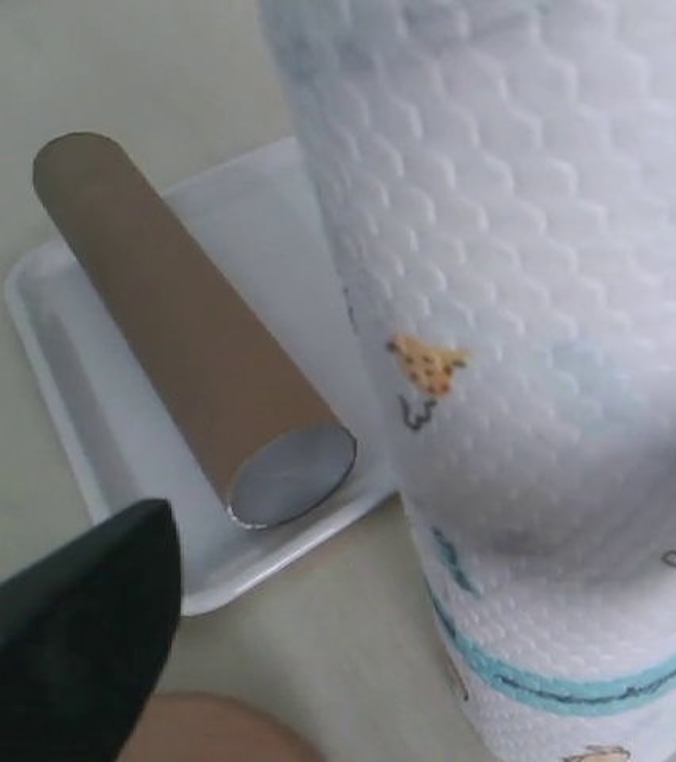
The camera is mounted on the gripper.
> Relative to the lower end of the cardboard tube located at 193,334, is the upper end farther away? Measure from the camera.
Yes.
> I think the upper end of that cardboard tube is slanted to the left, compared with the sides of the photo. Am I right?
Yes.
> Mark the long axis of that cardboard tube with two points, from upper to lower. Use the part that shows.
67,134 and 305,512
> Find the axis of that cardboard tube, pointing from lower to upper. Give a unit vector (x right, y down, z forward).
(-0.45, -0.60, 0.66)
